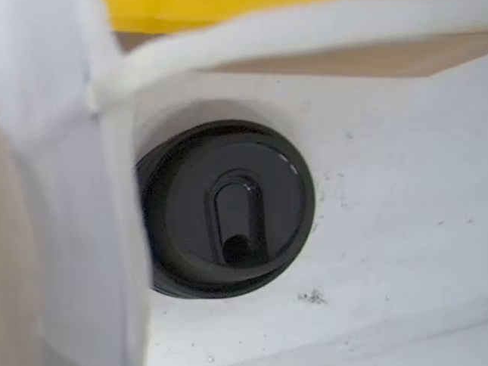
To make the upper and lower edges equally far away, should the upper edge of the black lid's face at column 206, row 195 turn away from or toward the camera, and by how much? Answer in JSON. {"turn": "toward", "degrees": 4}
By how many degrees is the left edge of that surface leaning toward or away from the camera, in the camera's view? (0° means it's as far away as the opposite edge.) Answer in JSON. {"direction": "toward", "degrees": 32}
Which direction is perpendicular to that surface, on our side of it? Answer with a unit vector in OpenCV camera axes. x=0.57, y=-0.08, z=-0.82
